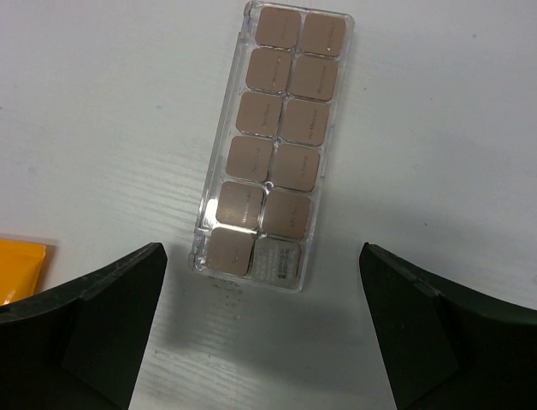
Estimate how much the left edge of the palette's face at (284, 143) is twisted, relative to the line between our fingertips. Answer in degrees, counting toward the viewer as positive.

-4

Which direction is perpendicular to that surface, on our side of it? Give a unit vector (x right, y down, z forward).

[-0.06, -0.07, -1.00]

